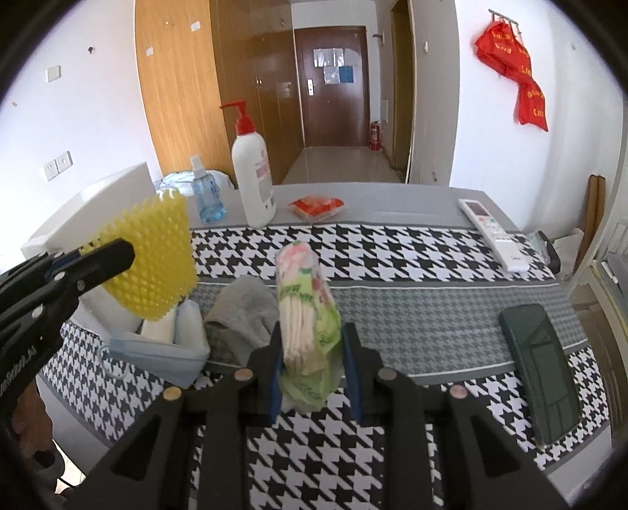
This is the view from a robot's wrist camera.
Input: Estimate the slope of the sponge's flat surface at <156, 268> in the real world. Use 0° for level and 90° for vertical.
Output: 80 degrees
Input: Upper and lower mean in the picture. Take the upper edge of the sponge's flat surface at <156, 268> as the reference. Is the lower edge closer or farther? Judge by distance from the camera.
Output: farther
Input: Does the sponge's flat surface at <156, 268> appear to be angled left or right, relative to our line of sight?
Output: right
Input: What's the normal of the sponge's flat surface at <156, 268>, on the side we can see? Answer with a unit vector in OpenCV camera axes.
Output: [0.75, 0.50, -0.43]
